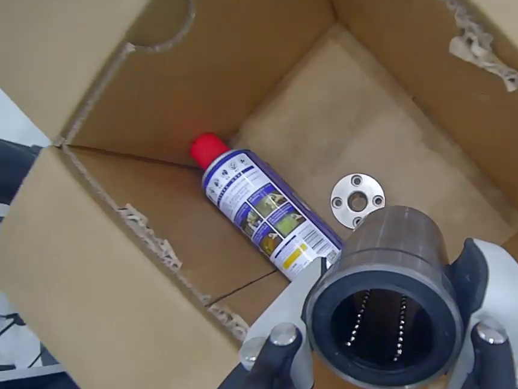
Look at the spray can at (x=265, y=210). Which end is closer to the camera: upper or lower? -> lower
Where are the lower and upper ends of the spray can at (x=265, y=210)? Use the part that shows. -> (x=321, y=272) and (x=198, y=136)
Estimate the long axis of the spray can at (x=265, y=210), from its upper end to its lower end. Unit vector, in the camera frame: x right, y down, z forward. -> [0.60, 0.70, -0.38]
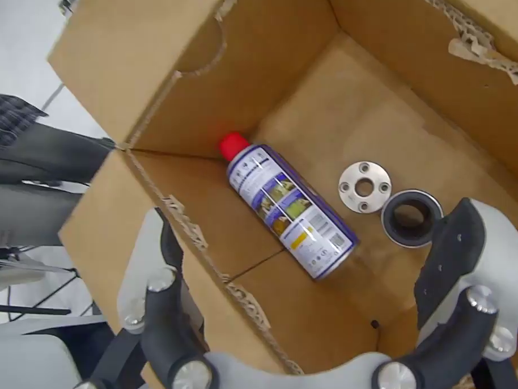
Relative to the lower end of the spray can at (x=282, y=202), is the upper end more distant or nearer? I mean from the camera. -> more distant
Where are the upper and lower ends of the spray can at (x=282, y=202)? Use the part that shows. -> (x=225, y=138) and (x=339, y=265)
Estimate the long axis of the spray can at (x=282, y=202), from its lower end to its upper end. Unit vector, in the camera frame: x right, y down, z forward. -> [-0.61, -0.71, 0.35]
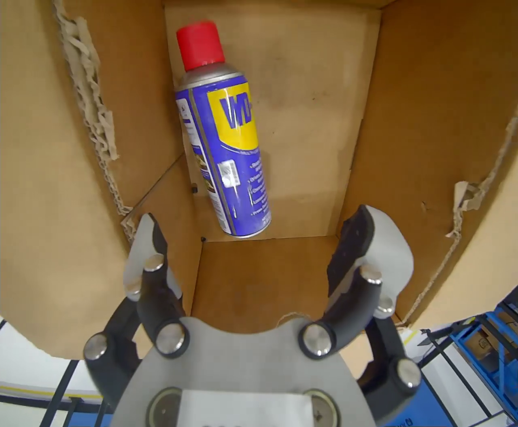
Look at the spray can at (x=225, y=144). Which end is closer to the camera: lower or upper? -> upper
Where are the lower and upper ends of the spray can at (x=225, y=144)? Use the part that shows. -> (x=247, y=237) and (x=196, y=23)
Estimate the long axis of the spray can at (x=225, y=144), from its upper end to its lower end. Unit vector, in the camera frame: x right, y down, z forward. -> [0.16, 0.84, 0.52]
